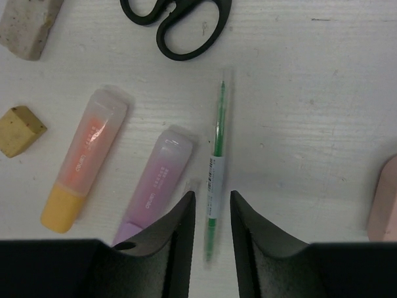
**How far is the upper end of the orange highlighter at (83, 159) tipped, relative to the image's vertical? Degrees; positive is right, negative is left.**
24

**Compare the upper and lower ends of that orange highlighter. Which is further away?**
The lower end.

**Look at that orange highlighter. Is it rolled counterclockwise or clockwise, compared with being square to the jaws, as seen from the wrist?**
Clockwise.

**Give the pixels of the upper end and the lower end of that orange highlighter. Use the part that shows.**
(113, 93) and (51, 231)

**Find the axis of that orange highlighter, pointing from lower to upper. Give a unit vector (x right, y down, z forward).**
(0.50, -0.82, -0.29)

